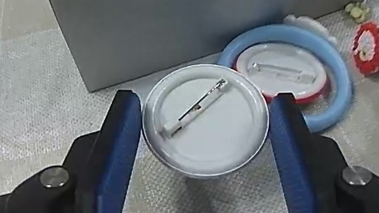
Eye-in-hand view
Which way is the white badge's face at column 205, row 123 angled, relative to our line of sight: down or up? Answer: Up
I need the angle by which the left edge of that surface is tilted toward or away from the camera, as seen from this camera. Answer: Away from the camera by 1°
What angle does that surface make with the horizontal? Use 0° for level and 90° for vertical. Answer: 4°
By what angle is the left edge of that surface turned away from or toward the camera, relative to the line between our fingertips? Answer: Away from the camera by 2°
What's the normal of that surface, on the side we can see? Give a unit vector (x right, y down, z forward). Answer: (-0.04, -0.47, -0.88)
